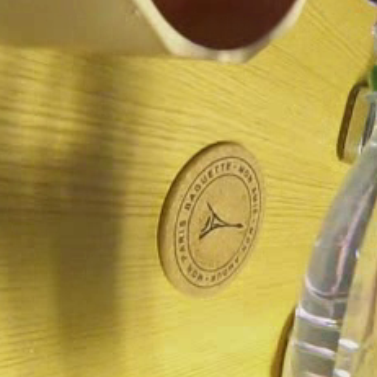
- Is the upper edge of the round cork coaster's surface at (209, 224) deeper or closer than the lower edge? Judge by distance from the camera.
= Closer
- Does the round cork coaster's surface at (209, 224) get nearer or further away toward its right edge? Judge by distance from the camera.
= Further away
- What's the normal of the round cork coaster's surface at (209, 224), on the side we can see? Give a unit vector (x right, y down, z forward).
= (0.76, 0.11, -0.64)
